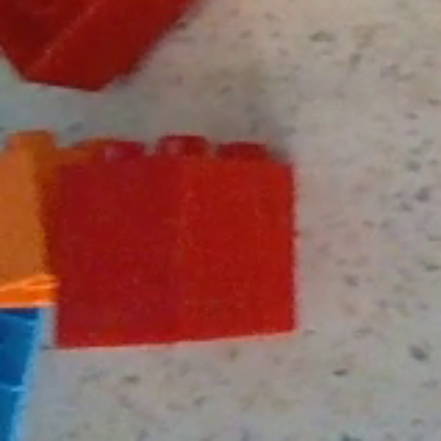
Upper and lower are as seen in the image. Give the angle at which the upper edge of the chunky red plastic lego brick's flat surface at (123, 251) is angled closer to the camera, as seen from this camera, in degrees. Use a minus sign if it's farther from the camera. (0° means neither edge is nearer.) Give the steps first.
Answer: Normal (right, down, forward): (-0.68, -0.05, -0.73)
Result: -2
